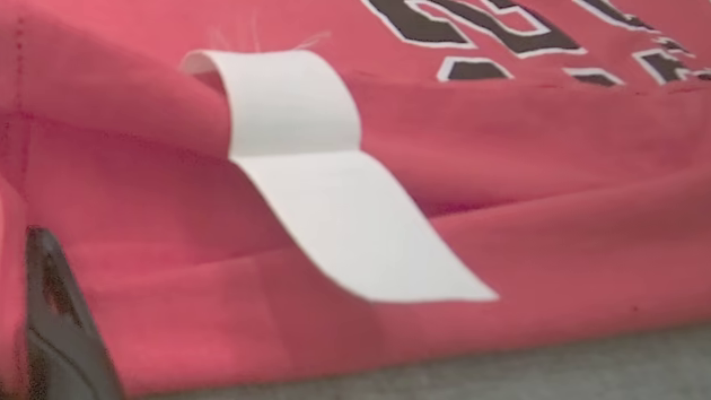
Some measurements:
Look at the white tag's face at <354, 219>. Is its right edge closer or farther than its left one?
Farther.
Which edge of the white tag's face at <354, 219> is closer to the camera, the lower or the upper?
Lower.
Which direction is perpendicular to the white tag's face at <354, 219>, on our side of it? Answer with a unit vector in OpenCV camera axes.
(0.41, -0.67, -0.62)
